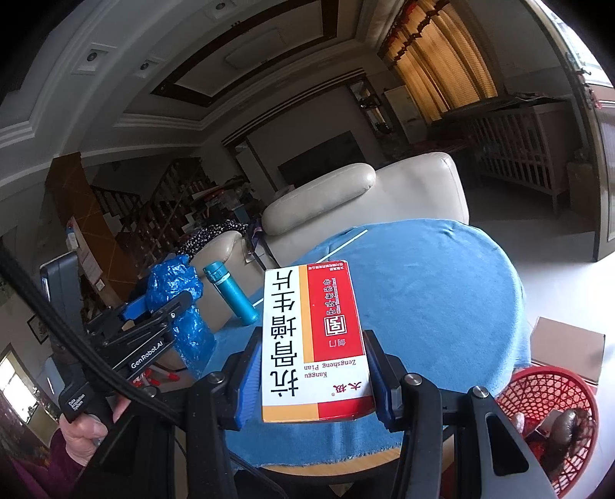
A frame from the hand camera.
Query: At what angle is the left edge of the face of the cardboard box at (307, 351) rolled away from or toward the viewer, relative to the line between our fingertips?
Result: Away by 7 degrees.
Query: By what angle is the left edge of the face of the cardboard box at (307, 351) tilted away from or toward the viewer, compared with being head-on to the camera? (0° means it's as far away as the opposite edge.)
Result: Away by 8 degrees.
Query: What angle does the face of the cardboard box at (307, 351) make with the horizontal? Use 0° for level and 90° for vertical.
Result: 32 degrees.
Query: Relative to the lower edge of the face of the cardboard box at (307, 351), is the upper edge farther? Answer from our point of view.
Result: Yep.
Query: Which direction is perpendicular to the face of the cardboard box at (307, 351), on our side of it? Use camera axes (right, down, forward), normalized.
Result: x=-0.13, y=-0.69, z=-0.71
